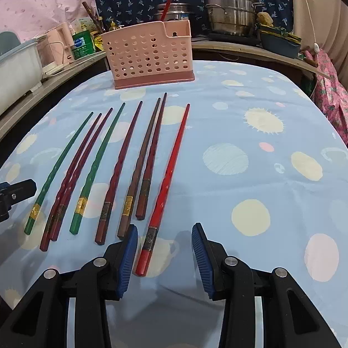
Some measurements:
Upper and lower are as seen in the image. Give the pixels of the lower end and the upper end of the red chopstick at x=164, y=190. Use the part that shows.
x=139, y=276 and x=188, y=103

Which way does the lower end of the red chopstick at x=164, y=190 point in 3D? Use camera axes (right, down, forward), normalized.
[-0.20, 0.76, -0.61]

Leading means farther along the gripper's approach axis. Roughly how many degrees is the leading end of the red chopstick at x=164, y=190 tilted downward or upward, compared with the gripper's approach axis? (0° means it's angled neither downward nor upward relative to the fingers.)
upward by 41 degrees

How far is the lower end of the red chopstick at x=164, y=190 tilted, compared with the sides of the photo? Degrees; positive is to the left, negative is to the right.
16

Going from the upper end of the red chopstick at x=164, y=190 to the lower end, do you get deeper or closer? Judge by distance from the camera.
closer

